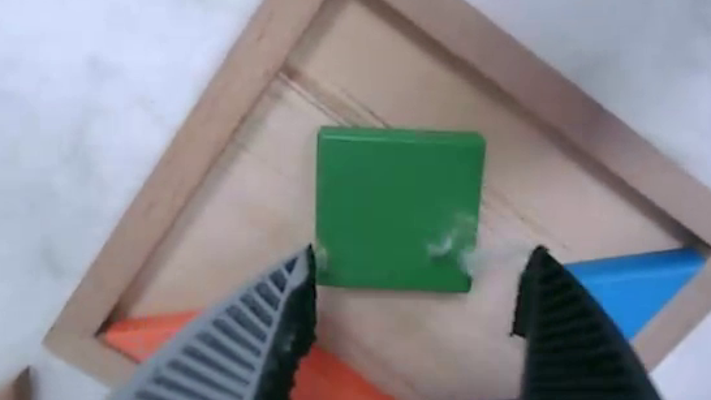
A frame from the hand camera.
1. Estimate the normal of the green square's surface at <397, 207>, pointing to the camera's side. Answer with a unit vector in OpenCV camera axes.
[-0.06, 0.31, -0.95]
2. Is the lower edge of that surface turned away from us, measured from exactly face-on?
yes
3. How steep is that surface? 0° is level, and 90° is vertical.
2°
